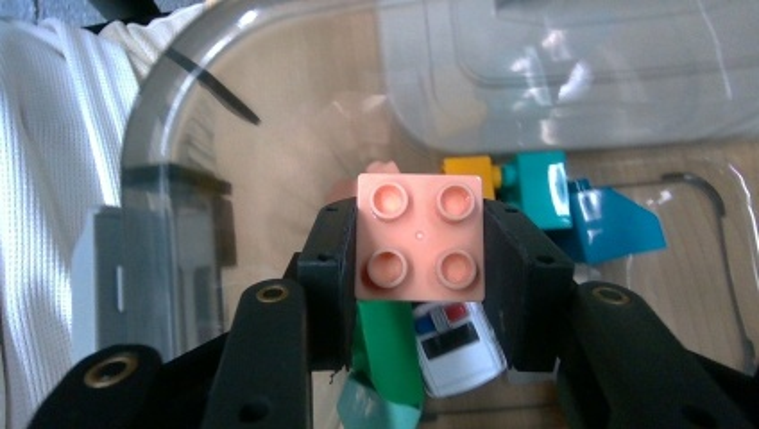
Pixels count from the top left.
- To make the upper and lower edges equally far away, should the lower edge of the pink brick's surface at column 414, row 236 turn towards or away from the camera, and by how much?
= Turn it 4° away from the camera.
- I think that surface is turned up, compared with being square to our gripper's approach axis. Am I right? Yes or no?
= Yes.
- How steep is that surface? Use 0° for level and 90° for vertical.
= 4°.
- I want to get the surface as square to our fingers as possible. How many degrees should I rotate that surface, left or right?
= Turn it 2° right.
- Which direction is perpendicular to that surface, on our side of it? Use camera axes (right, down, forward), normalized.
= [-0.02, -0.12, -0.99]
